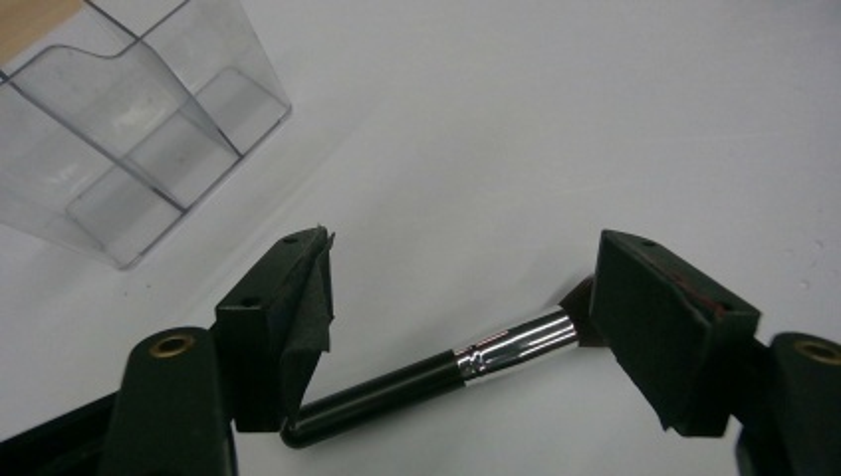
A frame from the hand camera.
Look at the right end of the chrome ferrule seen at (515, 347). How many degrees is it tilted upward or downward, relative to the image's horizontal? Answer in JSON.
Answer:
{"direction": "up", "degrees": 23}
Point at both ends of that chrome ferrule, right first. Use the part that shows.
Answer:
(571, 323) and (459, 370)
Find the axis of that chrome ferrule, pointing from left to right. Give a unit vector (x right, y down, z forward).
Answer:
x=0.93, y=-0.37, z=0.07
